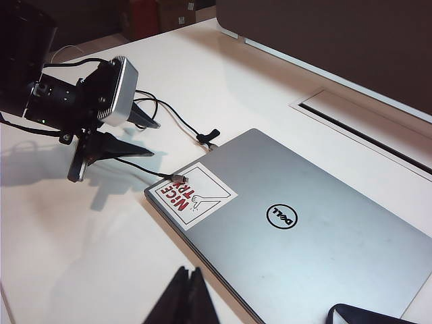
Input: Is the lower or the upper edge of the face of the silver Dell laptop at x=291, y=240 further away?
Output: The upper edge
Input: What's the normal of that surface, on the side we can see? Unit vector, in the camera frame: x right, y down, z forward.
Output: x=-0.01, y=-0.73, z=-0.69
